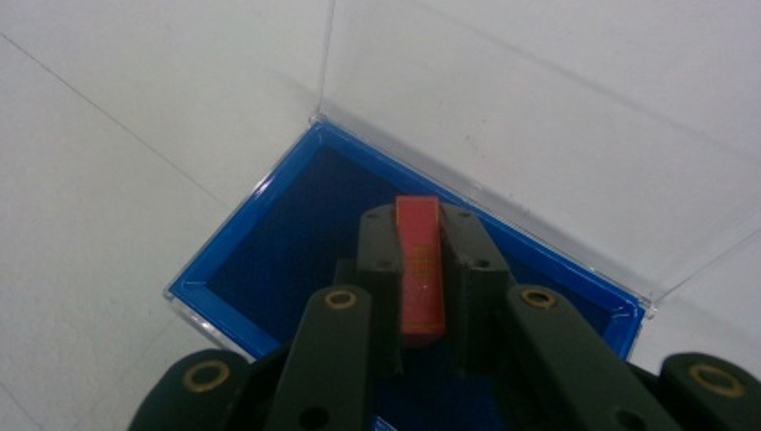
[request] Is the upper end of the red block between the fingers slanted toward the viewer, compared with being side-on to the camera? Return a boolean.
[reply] False
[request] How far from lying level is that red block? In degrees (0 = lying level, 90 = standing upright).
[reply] 3°
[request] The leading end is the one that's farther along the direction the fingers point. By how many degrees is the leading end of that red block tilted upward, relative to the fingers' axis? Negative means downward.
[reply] 45
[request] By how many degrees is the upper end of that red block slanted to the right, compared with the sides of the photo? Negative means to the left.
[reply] -4
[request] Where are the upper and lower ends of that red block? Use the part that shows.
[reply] <416, 195> and <426, 342>
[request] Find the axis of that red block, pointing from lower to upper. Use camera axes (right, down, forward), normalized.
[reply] (-0.02, -0.89, 0.45)
